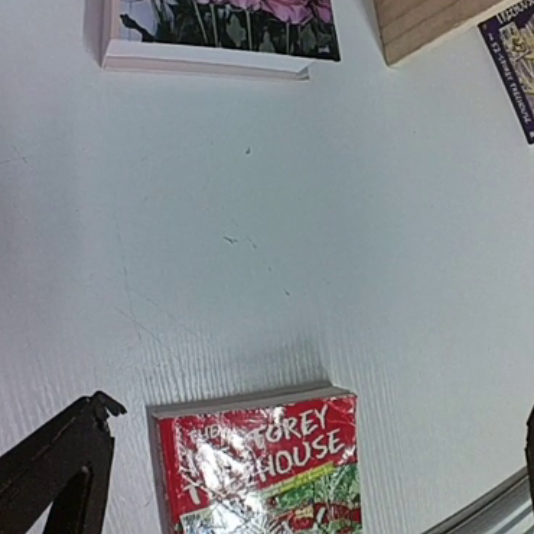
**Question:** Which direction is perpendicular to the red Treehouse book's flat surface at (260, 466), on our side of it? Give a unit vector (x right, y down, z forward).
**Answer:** x=0.38, y=-0.02, z=-0.92

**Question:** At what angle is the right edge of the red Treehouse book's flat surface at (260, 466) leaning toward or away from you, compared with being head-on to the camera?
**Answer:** 23 degrees away from me

